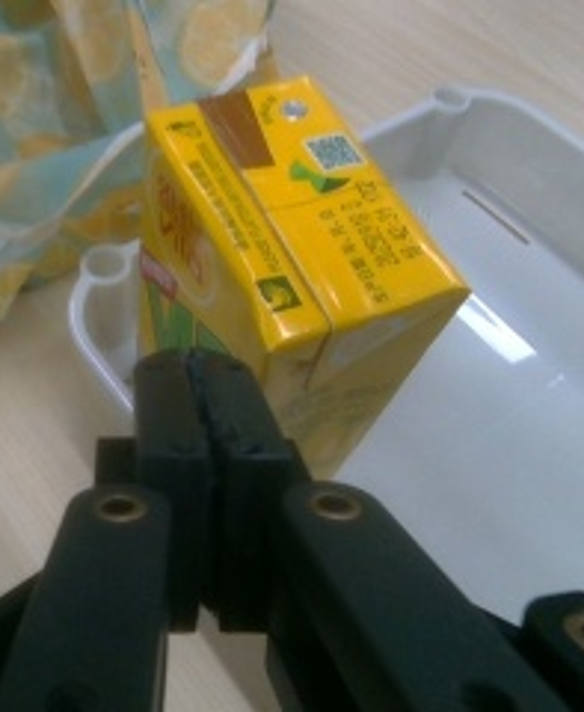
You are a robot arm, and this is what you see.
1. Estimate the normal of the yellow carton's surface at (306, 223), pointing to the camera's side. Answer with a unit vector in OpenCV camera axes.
[0.20, -0.51, -0.84]
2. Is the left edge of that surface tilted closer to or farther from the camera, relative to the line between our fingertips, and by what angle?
1 degree farther from the camera.
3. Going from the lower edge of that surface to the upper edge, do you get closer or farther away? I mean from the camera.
Farther away.
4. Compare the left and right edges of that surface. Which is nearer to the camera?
The left edge.
